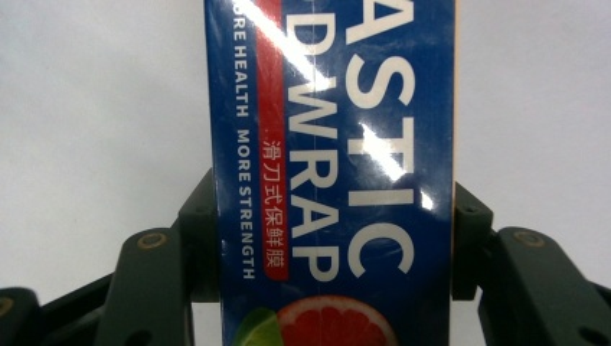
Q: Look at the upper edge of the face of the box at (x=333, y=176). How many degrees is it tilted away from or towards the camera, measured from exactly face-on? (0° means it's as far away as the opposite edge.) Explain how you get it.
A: Normal (right, down, forward): (0.00, 0.09, -1.00)
Result: 6° towards the camera.
